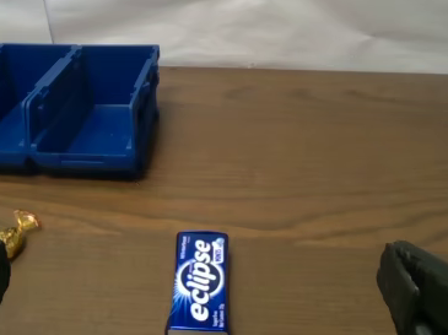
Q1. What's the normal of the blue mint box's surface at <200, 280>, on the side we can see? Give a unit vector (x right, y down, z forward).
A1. x=0.04, y=-0.79, z=-0.61

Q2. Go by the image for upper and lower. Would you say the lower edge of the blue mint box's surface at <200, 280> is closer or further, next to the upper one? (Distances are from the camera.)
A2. Closer

